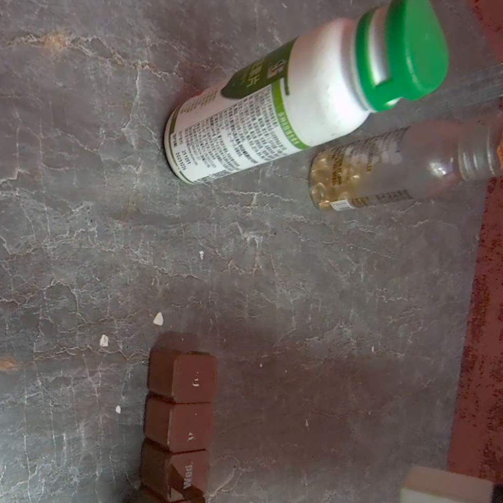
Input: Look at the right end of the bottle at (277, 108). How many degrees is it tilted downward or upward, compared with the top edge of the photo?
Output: up by 24°
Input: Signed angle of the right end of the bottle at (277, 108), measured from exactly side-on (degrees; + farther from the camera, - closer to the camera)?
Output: -20
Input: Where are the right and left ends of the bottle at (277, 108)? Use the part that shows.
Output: (445, 32) and (167, 157)
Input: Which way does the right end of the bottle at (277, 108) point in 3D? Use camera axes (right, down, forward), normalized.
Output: x=0.91, y=-0.12, z=-0.40
